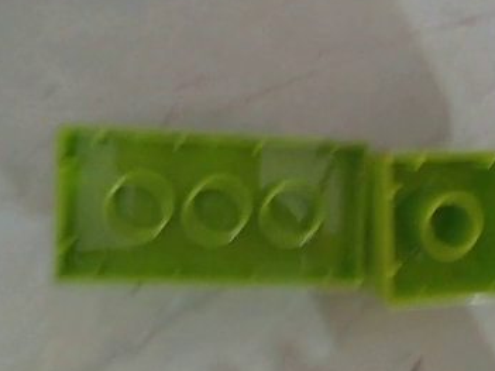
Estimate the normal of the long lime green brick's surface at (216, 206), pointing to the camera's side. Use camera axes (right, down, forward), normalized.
(0.10, 0.04, -0.99)
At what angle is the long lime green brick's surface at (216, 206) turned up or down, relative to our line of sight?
4 degrees down
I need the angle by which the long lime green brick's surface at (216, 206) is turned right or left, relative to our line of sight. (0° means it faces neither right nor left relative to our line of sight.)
2 degrees right
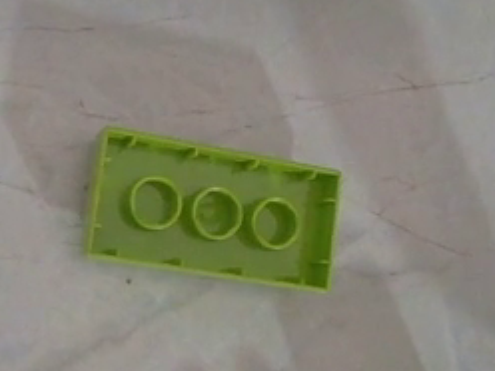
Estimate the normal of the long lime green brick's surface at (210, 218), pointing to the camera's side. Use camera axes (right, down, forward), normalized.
(0.38, -0.09, -0.92)
